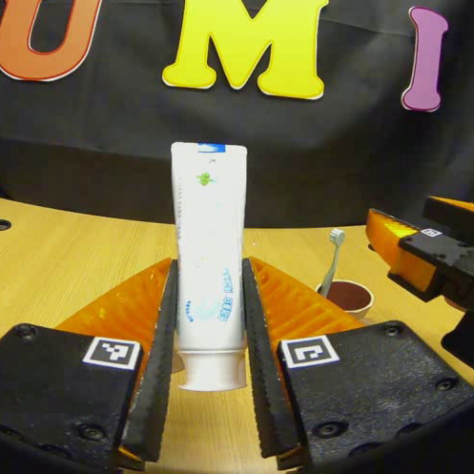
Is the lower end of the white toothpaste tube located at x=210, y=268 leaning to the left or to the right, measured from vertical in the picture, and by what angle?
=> 1° right
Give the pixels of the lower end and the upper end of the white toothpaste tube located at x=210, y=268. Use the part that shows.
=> x=213, y=390 and x=207, y=142
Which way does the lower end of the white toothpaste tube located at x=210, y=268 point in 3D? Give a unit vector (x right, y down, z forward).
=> [0.04, 1.00, -0.02]
